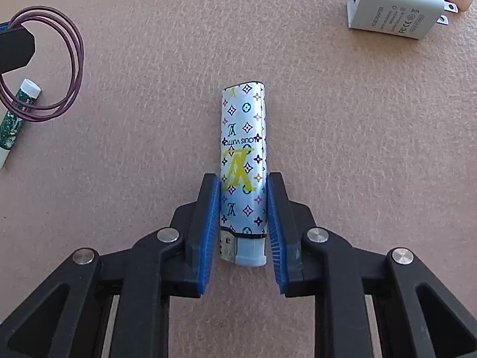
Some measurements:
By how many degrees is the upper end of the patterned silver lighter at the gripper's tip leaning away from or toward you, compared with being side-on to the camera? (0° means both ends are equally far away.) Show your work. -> Ends: upper x=244, y=81; lower x=244, y=267
Axis, lower to upper (right, down, forward): [0.00, -1.00, 0.03]
Result: 3 degrees away
